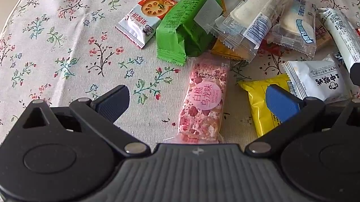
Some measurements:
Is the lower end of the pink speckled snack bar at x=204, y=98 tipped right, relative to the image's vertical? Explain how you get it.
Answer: Ends: lower x=195, y=141; upper x=213, y=55
Result: No.
